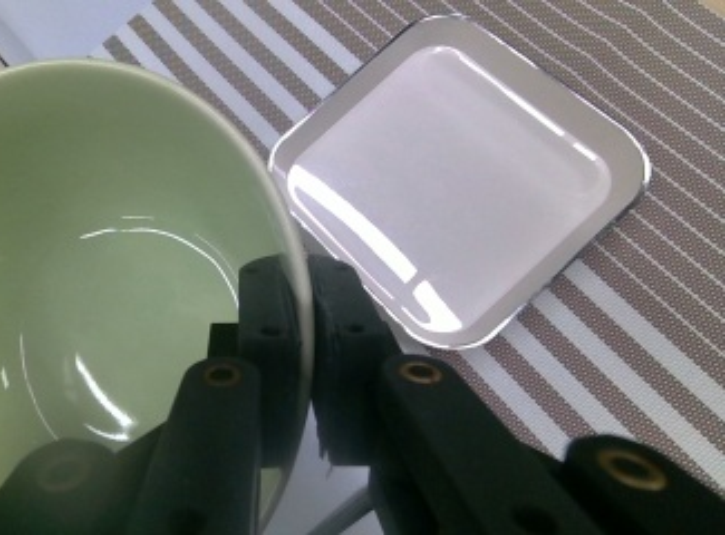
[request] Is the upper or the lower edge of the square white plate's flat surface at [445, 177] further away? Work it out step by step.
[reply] Normal (right, down, forward): [0.04, -0.21, -0.98]
Result: upper
